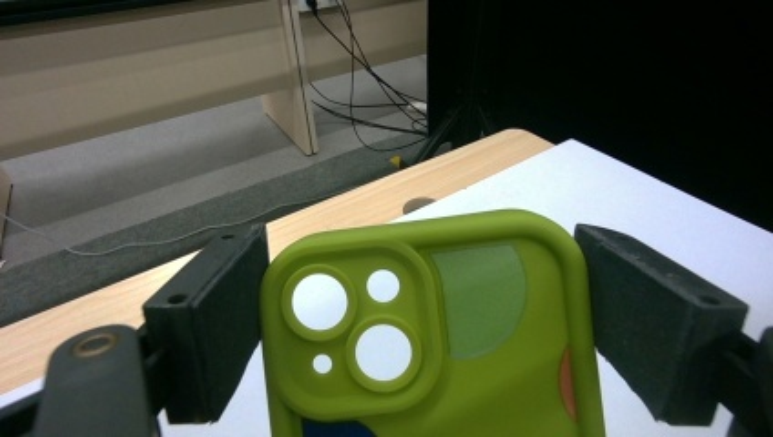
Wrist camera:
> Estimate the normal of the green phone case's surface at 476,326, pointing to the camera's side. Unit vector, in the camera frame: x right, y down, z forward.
x=-0.04, y=-0.02, z=-1.00
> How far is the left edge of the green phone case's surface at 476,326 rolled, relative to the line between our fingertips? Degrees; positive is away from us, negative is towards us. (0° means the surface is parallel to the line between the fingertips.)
2
